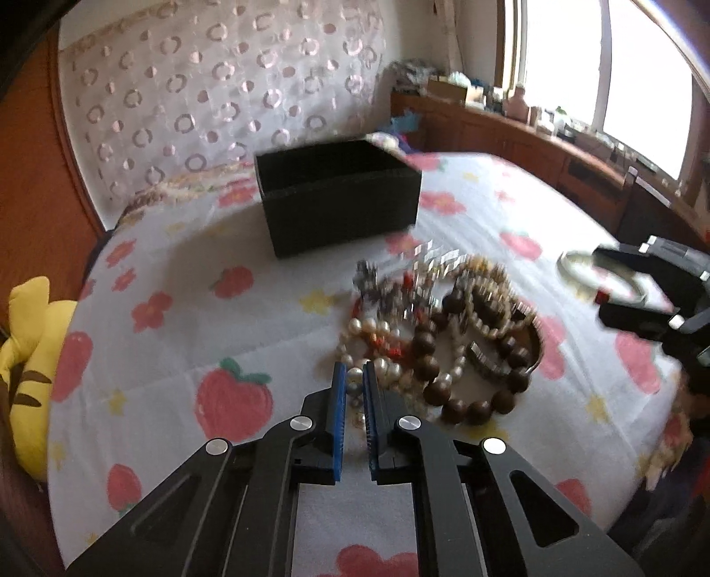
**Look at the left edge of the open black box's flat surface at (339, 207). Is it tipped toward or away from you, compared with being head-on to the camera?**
toward me

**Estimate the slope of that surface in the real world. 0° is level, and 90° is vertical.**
89 degrees

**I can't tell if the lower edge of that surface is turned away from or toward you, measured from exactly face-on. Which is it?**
away from me

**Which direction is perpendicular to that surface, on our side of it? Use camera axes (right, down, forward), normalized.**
x=0.37, y=0.67, z=-0.64

